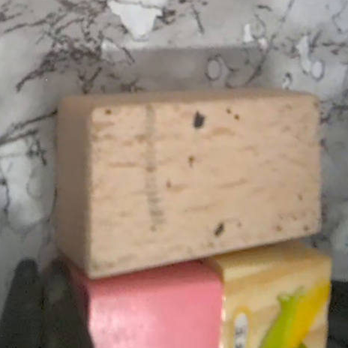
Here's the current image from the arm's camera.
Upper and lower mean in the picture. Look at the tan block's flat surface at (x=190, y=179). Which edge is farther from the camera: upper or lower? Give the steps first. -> Normal (right, down, forward): (0.60, 0.23, -0.76)
Result: lower
